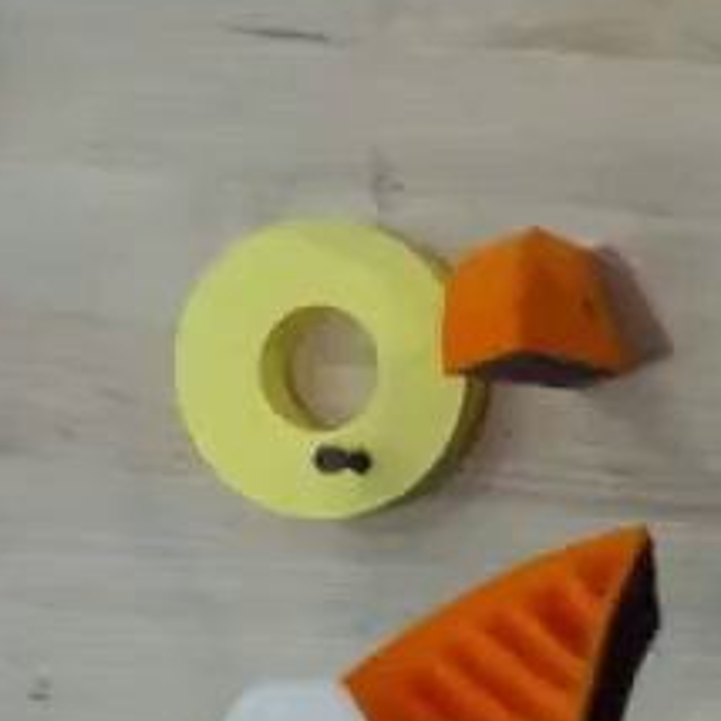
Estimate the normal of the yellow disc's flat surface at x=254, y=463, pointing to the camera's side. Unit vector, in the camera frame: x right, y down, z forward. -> (-0.47, -0.05, -0.88)
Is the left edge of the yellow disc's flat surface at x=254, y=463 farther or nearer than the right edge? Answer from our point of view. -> farther
